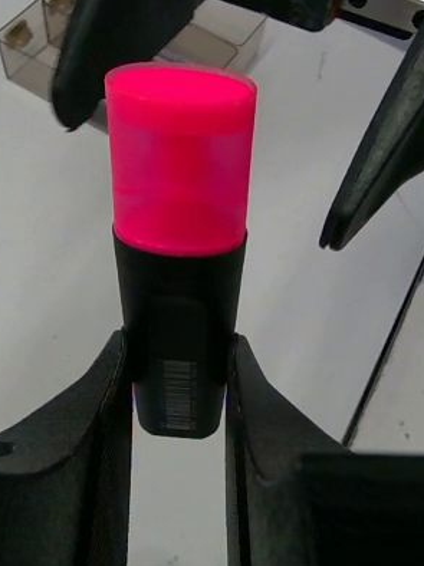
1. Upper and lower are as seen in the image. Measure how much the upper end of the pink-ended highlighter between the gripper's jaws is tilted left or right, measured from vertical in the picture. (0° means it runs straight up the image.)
1 degree right.
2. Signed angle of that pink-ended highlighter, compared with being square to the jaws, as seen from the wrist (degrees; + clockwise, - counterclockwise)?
3
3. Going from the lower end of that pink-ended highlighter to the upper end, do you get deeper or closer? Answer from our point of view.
Closer.
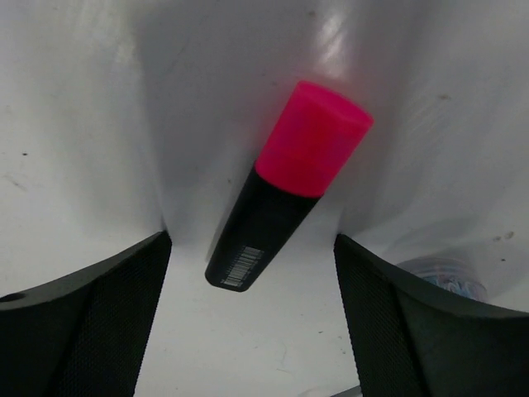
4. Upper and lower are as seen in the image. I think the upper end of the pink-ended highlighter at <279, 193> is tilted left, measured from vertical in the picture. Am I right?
No.
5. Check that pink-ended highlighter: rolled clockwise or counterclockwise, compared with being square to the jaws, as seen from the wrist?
Clockwise.
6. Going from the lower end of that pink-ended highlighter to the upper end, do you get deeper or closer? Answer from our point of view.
Closer.
